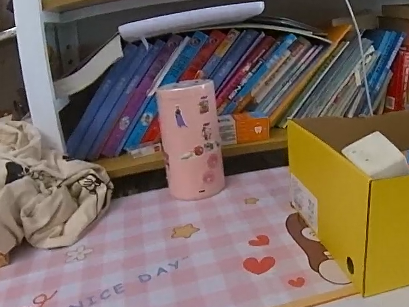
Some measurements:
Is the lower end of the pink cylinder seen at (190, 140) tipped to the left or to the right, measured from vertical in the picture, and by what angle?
6° right
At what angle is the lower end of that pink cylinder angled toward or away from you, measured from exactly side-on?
15° away
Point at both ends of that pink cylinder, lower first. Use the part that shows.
(196, 199) and (184, 80)
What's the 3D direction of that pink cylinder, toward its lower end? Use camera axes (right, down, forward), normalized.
x=0.10, y=0.95, z=0.29
